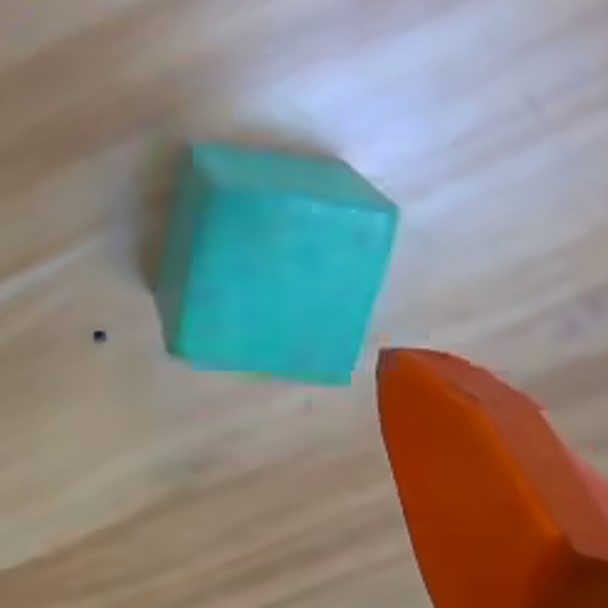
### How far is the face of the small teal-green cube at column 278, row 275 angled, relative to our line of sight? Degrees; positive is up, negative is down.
-18

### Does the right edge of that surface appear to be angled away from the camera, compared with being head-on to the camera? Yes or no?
Yes

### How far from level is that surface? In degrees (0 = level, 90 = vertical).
1°

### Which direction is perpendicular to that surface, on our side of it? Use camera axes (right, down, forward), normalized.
x=0.20, y=0.34, z=-0.92

